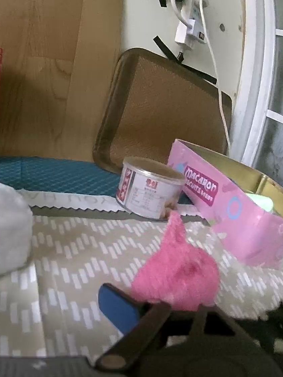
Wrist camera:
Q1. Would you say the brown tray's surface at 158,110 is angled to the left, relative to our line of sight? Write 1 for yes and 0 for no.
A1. 0

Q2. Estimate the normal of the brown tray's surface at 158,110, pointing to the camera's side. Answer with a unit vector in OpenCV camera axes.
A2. (0.39, 0.37, -0.84)

